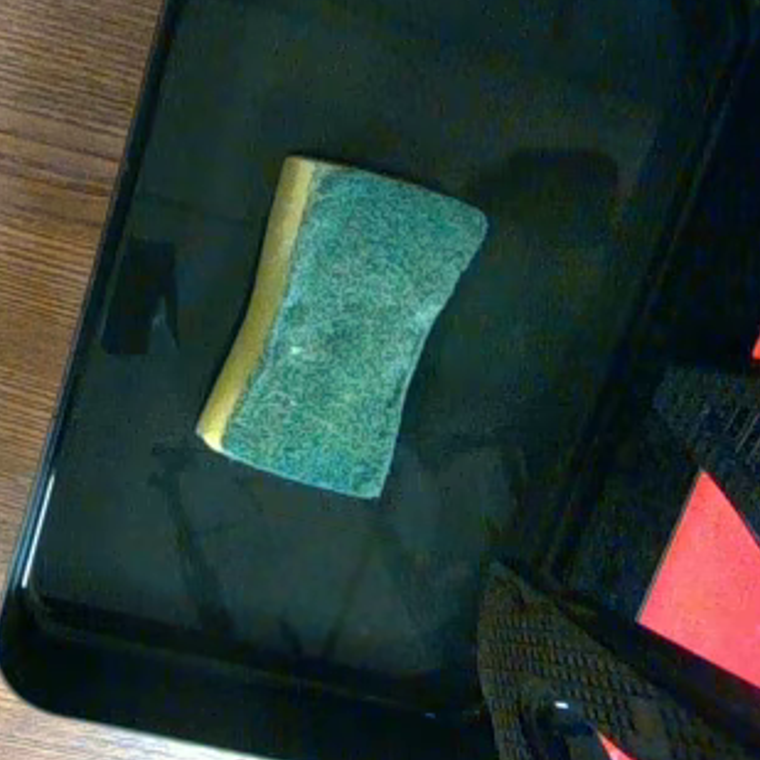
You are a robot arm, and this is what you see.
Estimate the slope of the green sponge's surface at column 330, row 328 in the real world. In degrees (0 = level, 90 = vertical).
9 degrees
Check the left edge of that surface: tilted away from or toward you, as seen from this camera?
Toward
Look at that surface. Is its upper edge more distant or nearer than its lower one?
Nearer
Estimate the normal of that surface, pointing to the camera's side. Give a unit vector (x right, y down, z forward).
(0.21, 0.21, -0.96)
